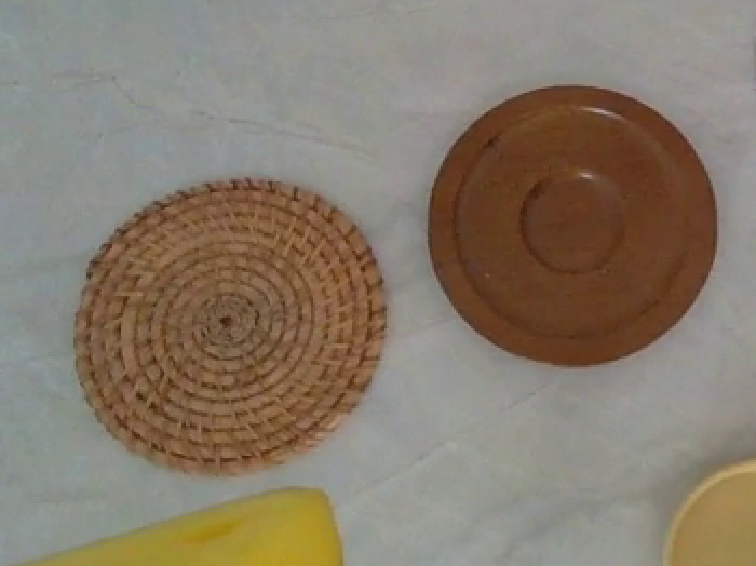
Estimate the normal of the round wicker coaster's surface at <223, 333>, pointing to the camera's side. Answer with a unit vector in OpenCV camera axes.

(-0.22, -0.12, -0.97)

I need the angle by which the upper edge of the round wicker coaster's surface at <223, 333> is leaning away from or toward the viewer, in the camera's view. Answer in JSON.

{"direction": "away", "degrees": 4}

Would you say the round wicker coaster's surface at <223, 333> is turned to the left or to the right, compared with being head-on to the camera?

Left

